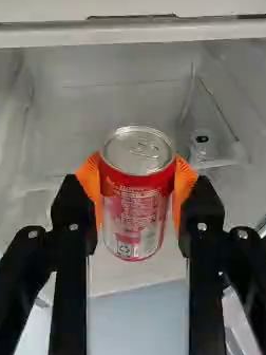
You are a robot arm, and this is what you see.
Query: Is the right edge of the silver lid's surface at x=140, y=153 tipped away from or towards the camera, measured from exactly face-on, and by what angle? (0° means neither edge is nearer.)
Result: 4 deg away from the camera.
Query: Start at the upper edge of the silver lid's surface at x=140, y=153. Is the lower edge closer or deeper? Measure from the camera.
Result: Closer.
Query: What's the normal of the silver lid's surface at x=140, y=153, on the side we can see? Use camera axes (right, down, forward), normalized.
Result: [0.03, -0.62, -0.78]
